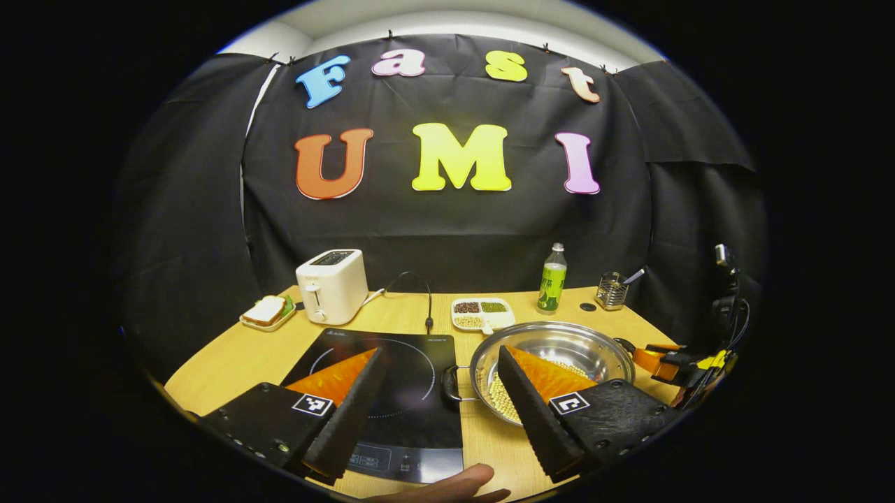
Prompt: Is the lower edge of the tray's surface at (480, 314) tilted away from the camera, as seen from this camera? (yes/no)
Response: No

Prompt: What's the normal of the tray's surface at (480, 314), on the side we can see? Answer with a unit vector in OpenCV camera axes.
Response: [-0.07, -0.95, -0.29]

